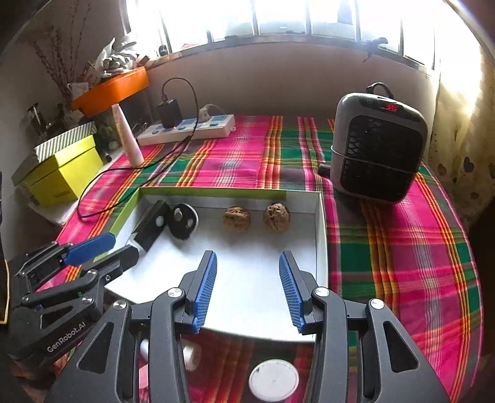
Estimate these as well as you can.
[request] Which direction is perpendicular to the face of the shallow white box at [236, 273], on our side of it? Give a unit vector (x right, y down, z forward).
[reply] x=-0.12, y=-0.68, z=-0.72
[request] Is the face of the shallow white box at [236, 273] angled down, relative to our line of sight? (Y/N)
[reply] N
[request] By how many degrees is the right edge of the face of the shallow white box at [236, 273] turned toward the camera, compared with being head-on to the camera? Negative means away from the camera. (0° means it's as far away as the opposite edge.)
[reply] 10
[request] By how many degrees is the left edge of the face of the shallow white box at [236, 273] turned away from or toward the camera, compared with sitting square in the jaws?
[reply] Away by 7 degrees
